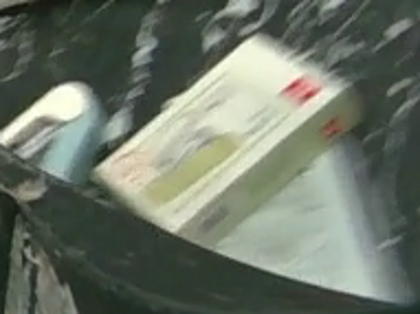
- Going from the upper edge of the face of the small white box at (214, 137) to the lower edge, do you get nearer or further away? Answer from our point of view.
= nearer
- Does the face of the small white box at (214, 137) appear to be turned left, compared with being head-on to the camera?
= yes
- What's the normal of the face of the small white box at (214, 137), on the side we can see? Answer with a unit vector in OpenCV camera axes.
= x=-0.19, y=-0.47, z=-0.86
